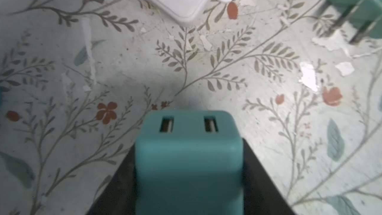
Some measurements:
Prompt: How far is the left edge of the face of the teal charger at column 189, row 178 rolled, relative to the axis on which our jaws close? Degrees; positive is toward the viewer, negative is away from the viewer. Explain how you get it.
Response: Normal (right, down, forward): (0.02, 0.38, -0.93)
Line between the fingertips: (1.00, -0.01, 0.02)
Result: 0

